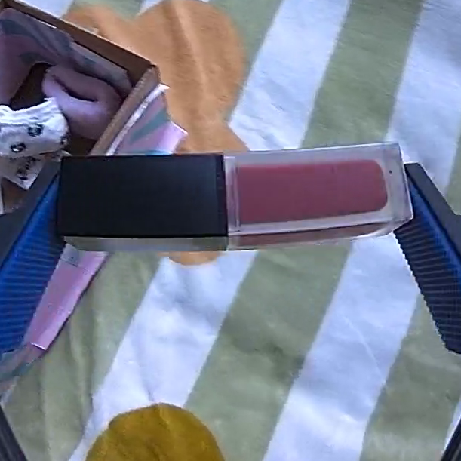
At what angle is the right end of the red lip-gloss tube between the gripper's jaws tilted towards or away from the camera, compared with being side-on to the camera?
1 degree away
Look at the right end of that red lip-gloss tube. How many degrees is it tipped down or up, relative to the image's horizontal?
3 degrees up
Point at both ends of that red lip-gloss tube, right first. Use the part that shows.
409,187 and 56,204
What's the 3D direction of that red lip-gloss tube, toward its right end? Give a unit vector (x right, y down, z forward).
(1.00, -0.05, 0.01)
